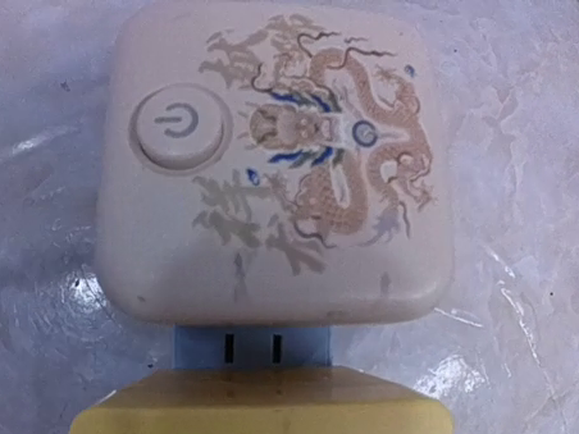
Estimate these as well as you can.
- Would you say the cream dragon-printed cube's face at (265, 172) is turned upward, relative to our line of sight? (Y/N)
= Y
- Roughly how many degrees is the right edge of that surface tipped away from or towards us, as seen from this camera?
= 6° away.
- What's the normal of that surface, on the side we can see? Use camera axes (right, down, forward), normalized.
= x=0.15, y=-0.22, z=-0.96
